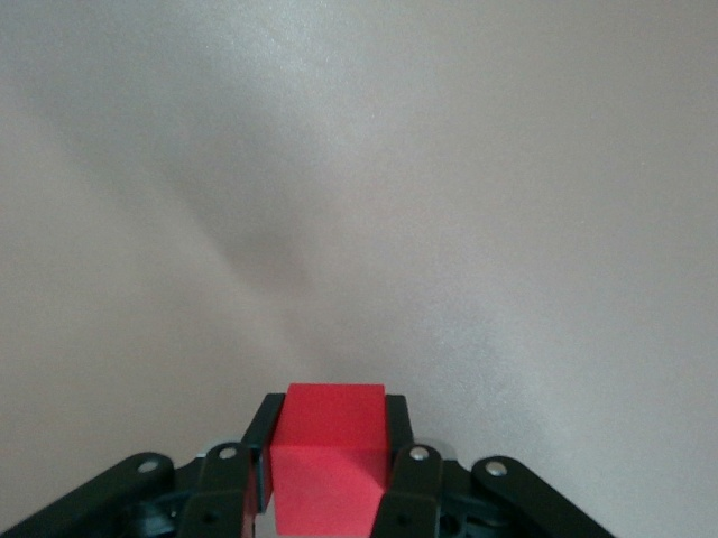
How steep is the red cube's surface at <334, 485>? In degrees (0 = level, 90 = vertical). 5°
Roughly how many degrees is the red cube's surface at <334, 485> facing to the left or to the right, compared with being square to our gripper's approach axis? 0°
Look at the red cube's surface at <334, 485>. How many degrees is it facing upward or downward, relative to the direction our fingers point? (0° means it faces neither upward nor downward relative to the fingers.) 11° down
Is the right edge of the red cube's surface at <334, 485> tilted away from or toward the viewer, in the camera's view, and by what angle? 4° toward
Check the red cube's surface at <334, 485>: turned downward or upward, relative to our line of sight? Down
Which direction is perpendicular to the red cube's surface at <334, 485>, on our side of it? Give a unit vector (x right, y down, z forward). (-0.01, 0.27, -0.96)
